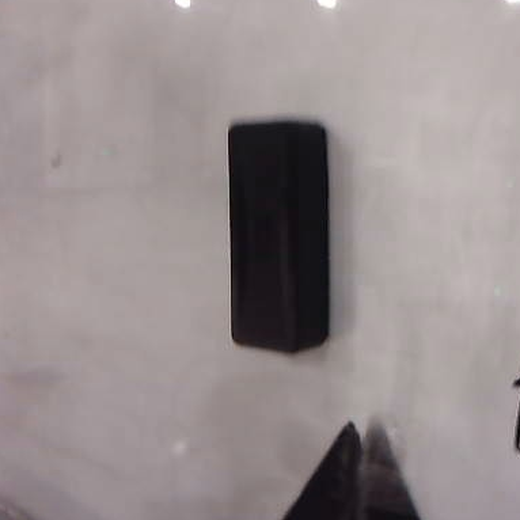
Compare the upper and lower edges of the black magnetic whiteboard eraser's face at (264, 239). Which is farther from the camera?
the lower edge
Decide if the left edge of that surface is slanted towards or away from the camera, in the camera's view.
away from the camera
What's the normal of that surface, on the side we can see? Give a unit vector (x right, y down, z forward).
[-0.69, 0.17, -0.70]
